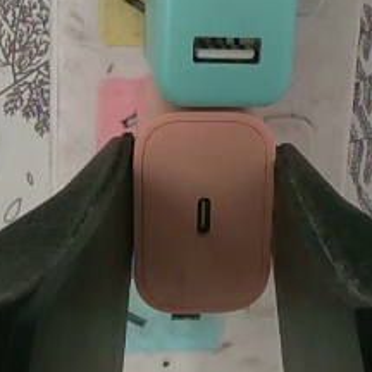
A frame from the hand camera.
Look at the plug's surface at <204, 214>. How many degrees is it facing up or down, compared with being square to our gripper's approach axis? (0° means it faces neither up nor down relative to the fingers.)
up by 37°
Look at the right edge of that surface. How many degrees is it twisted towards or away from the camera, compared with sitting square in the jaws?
away by 7°
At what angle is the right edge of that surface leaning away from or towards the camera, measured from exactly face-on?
away by 6°
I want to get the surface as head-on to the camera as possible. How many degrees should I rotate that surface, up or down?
turn it up by 25°
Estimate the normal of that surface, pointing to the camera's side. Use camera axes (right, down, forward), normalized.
x=0.08, y=0.38, z=-0.92
